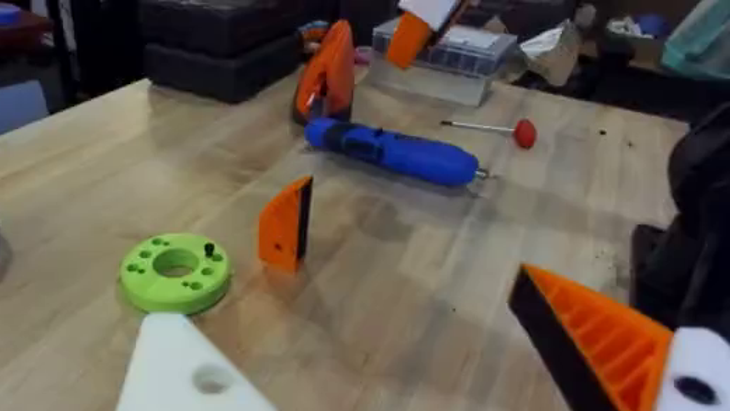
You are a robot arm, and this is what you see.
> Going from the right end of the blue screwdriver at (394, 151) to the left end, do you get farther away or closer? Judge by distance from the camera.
farther away
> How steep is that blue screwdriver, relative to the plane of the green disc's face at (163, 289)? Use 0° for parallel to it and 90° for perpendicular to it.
1 degree
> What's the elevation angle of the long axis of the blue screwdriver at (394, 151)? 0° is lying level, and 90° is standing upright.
0 degrees
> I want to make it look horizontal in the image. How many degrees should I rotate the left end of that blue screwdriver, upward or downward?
turn it down by 16 degrees
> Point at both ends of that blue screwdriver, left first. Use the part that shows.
(306, 126) and (486, 178)
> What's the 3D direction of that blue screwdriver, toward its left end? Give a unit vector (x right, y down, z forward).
(-0.90, -0.32, 0.29)
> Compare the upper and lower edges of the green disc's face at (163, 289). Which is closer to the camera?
lower
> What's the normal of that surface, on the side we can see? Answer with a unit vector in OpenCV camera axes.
(0.14, -0.83, -0.53)
